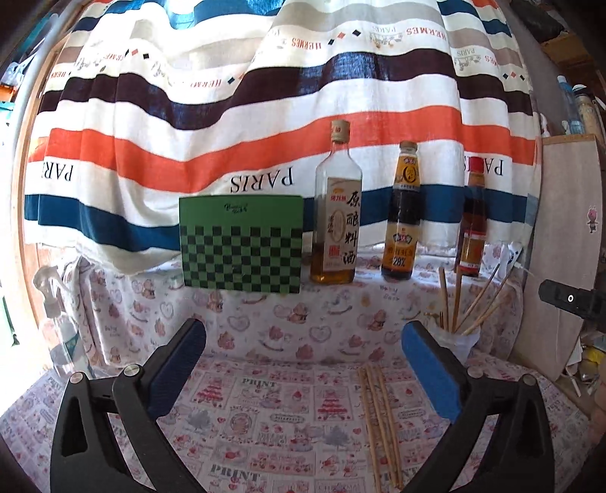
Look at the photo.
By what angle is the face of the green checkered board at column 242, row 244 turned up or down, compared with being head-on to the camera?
14° down
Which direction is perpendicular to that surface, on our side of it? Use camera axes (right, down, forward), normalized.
[0.03, 0.25, -0.97]
